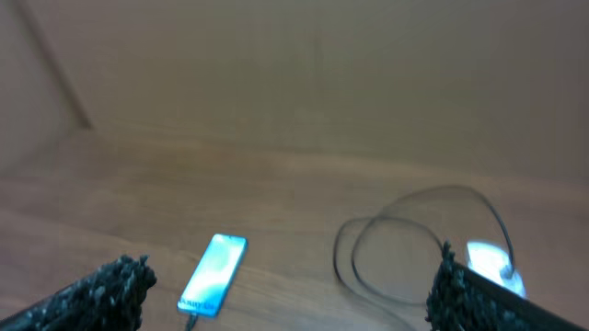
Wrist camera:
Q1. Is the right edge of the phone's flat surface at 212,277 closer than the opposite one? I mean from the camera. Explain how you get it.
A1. Normal (right, down, forward): x=-0.09, y=-0.77, z=-0.63
Result: yep

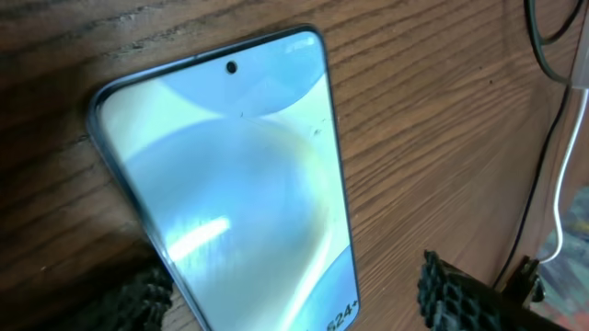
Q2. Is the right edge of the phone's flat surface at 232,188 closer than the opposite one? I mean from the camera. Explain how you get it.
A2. Normal (right, down, forward): x=0.62, y=0.25, z=-0.74
Result: nope

